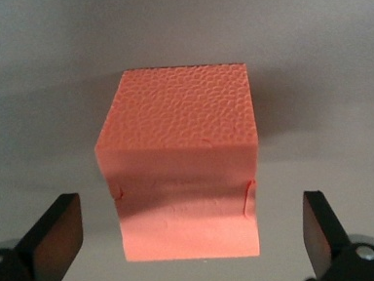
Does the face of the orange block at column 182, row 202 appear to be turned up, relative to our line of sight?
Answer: no
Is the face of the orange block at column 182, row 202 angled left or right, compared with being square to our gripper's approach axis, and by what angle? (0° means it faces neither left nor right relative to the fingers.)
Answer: 1 deg left
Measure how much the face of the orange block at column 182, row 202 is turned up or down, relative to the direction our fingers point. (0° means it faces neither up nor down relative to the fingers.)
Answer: 21 deg down
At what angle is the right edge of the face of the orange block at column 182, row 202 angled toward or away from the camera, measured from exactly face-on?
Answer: 7 deg toward the camera
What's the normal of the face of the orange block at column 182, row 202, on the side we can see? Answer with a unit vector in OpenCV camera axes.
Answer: [-0.07, 0.64, -0.77]
